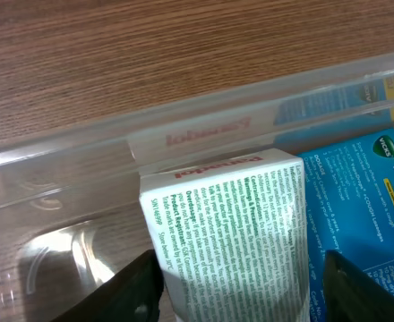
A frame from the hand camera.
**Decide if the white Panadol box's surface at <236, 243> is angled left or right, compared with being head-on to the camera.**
Right

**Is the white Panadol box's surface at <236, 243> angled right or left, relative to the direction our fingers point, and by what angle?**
Right by 14°

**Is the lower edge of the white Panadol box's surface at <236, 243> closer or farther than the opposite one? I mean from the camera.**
Farther

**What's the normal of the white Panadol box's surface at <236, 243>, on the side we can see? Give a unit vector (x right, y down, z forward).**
(0.08, 0.14, -0.99)

